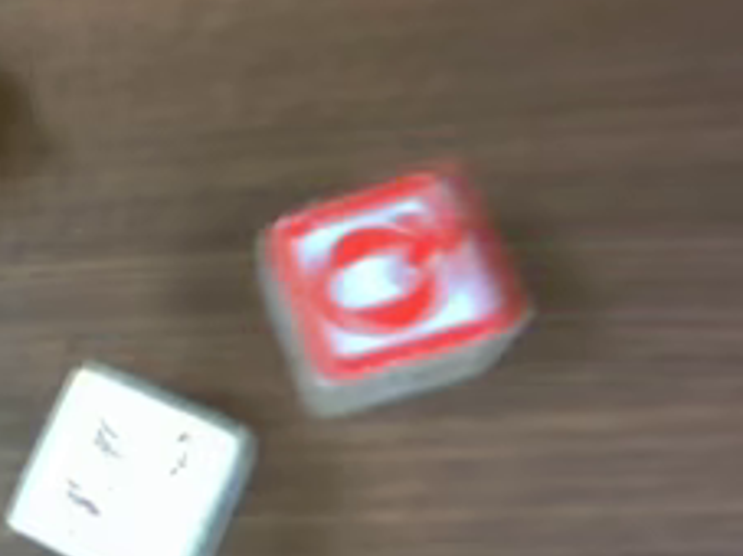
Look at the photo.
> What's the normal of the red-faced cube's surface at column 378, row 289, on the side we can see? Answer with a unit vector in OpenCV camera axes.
[0.06, -0.28, -0.96]
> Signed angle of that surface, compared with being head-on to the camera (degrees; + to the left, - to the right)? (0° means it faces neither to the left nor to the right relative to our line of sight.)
-4
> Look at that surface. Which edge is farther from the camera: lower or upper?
Upper
